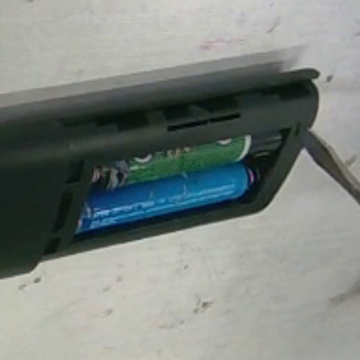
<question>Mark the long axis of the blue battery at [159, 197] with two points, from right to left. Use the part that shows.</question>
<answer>[253, 177] and [73, 215]</answer>
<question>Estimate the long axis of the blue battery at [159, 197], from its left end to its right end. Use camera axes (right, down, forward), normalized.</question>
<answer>x=0.75, y=-0.18, z=0.64</answer>
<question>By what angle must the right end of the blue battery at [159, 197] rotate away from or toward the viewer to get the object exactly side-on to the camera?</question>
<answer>turn it 39 deg toward the viewer</answer>
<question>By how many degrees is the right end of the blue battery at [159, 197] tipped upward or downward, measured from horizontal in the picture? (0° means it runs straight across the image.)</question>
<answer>12 deg up</answer>
